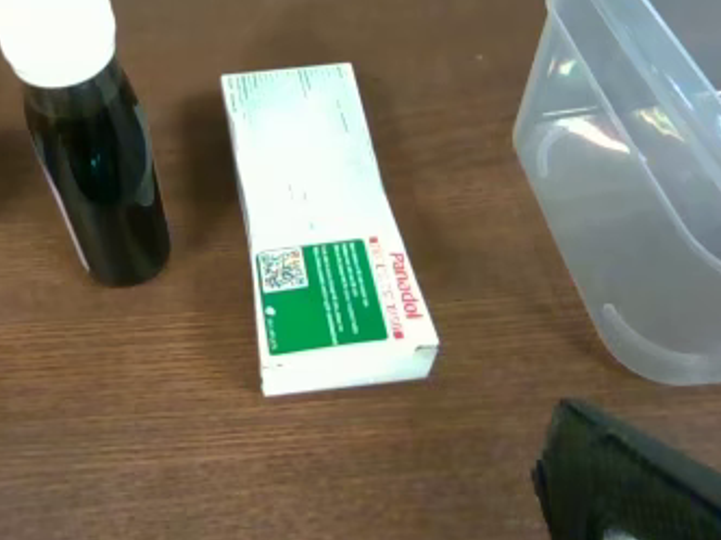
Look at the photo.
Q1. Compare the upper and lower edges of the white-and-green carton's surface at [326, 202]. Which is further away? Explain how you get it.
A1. Normal (right, down, forward): [0.07, -0.52, -0.85]
Result: the upper edge

